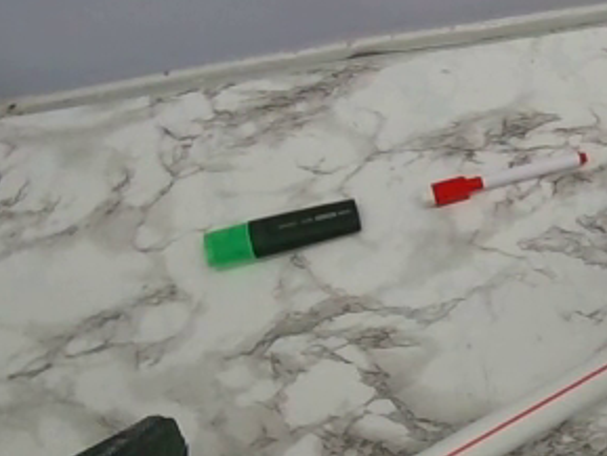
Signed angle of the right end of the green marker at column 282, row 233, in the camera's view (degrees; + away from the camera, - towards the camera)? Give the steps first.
Ends: right column 359, row 214; left column 204, row 252
Axis, left to right (right, down, forward): (0.96, -0.25, -0.11)
Result: -8
